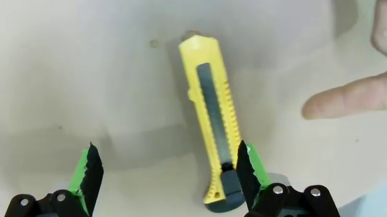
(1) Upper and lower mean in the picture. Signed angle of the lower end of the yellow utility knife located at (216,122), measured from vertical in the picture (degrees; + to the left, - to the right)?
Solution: -10
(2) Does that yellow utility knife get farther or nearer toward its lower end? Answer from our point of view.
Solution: farther
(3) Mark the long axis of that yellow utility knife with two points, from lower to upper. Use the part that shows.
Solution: (230,210) and (198,33)
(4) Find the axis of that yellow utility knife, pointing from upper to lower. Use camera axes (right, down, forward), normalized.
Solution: x=0.20, y=0.89, z=0.41
